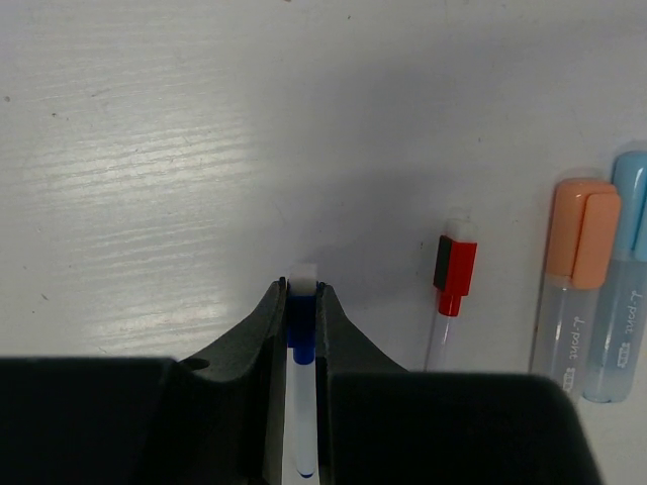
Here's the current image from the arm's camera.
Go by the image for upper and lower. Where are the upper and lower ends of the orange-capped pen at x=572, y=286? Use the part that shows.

x=592, y=179 and x=552, y=392

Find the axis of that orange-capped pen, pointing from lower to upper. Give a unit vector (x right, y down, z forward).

[-0.01, -0.96, -0.28]

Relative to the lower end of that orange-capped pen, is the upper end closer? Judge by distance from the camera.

Yes

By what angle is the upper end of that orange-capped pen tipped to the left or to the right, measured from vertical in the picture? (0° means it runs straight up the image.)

11 degrees to the right

